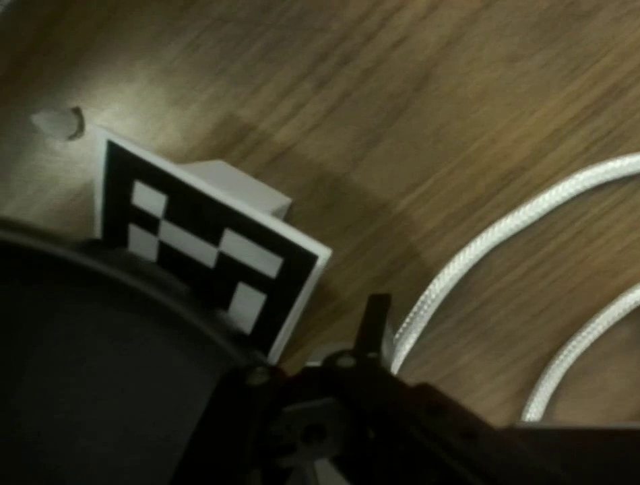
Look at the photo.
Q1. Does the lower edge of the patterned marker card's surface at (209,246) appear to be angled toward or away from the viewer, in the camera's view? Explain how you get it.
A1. Normal (right, down, forward): x=-0.38, y=0.57, z=-0.73
Result: Away

